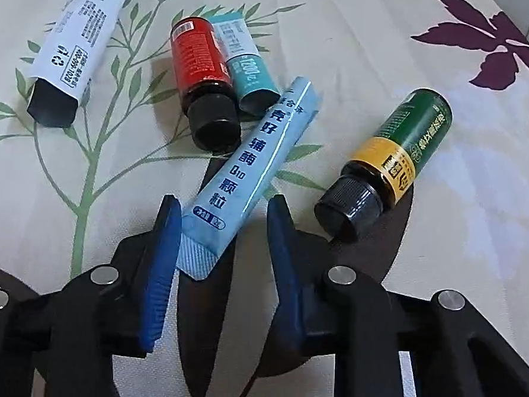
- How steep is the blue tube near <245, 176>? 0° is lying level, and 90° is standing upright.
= 5 deg
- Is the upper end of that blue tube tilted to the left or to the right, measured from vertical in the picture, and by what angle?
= 35 deg to the right
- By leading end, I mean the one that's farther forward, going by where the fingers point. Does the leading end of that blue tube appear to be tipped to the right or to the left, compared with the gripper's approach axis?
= To the right
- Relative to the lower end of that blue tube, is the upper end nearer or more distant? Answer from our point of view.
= More distant
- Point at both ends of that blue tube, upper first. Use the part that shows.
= <310, 82> and <177, 268>
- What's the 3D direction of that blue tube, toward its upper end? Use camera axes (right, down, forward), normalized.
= (0.52, -0.78, 0.35)
